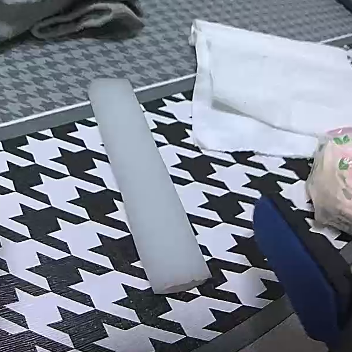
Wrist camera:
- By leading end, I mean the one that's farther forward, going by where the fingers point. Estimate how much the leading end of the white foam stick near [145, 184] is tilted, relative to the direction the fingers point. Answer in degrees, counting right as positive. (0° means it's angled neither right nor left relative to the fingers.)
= -16
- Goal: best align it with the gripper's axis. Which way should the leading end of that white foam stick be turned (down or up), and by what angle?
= turn it 27 degrees down
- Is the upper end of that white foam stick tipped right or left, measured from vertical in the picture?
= left
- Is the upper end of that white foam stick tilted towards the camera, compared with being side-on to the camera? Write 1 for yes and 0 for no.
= 0
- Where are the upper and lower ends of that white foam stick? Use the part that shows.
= [104, 75] and [185, 291]
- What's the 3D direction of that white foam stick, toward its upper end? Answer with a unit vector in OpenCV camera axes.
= (-0.35, -0.80, 0.49)
